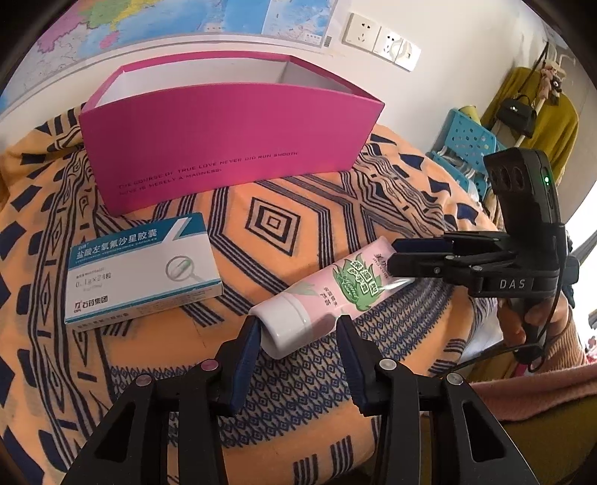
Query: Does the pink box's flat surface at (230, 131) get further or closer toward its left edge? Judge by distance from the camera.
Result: closer
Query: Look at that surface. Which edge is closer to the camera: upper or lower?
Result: upper
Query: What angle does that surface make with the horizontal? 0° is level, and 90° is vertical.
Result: 86°
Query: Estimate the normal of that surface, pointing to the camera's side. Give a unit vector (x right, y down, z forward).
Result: (0.47, 0.77, -0.43)
